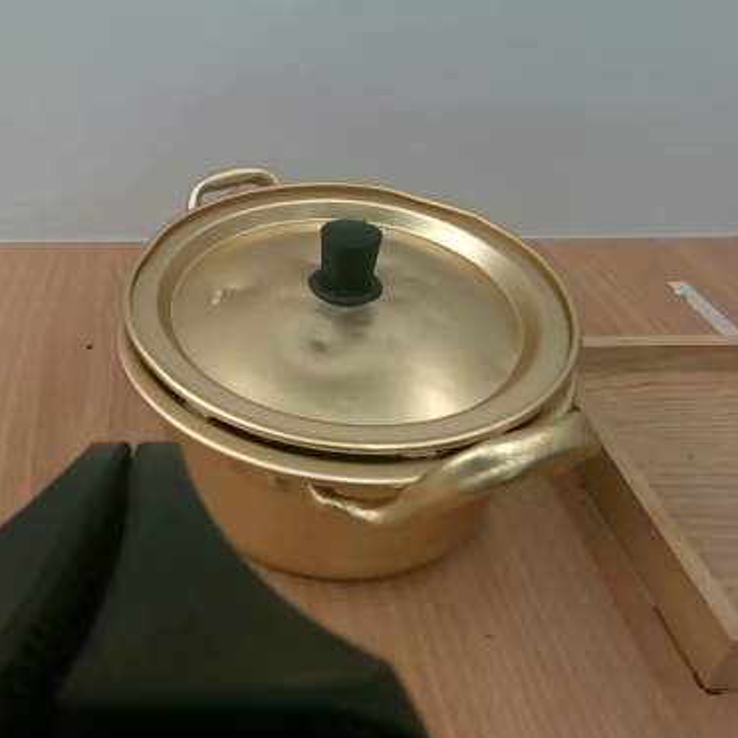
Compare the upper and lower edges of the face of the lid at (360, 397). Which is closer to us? lower
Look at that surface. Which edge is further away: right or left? right
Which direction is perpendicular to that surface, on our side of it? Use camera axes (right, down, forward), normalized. [0.11, -0.78, -0.62]
